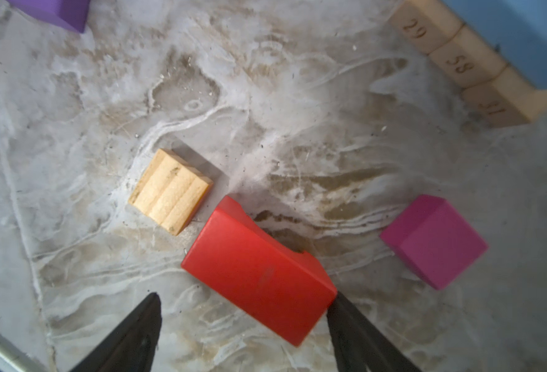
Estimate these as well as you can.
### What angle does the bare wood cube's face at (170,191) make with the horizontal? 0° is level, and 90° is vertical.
1°

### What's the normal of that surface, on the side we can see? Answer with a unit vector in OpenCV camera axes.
(0.08, 0.10, -0.99)

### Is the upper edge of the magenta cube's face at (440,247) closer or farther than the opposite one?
closer

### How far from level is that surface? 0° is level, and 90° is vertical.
2°

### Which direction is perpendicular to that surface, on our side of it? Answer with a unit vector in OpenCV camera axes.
(0.06, 0.09, -0.99)

